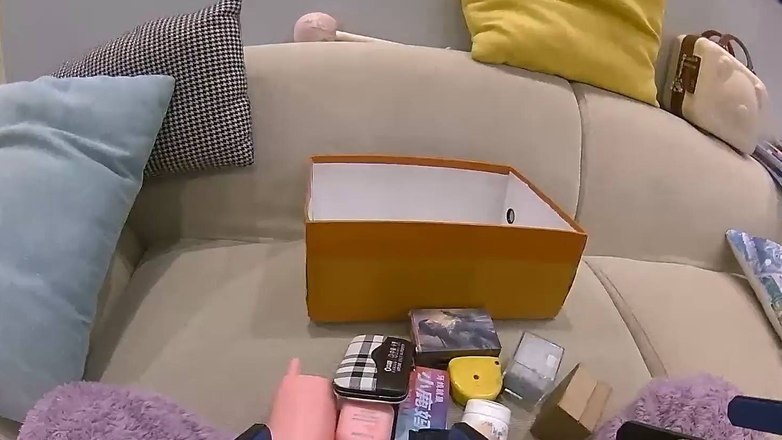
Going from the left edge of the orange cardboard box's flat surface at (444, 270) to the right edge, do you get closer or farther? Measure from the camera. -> farther
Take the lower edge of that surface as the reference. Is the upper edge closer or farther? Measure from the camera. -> closer
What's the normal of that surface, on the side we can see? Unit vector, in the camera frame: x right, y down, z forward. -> [0.14, 0.45, -0.88]
